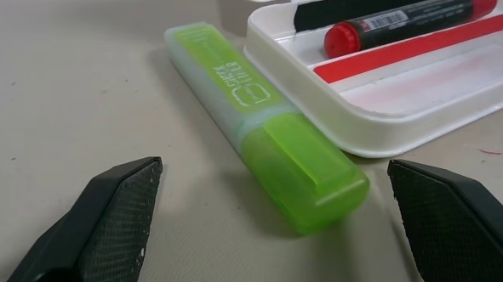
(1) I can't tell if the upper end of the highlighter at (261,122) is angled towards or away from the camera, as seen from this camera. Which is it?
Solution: away
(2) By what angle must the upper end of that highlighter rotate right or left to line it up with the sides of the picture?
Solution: turn it right by 39°
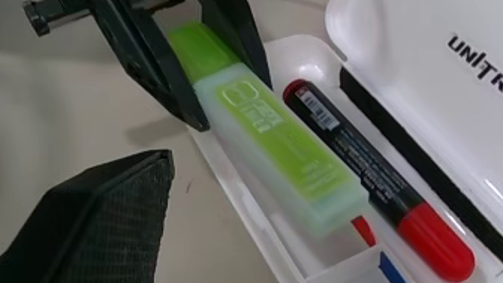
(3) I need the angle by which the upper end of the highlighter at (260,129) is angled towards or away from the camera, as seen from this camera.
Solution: away by 38°
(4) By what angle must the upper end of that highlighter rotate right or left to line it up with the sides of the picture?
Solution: turn it right by 40°
